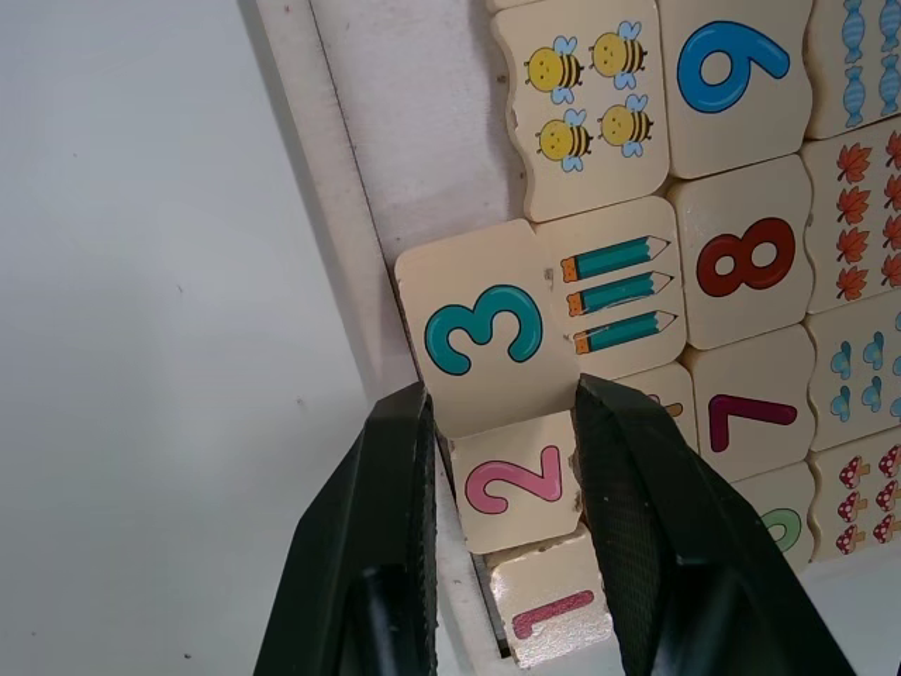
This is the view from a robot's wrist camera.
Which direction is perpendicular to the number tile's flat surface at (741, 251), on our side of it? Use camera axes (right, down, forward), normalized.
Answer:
[0.13, 0.33, -0.93]
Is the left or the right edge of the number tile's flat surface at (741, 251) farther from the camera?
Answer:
Right.
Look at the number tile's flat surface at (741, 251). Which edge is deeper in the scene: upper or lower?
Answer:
Lower.
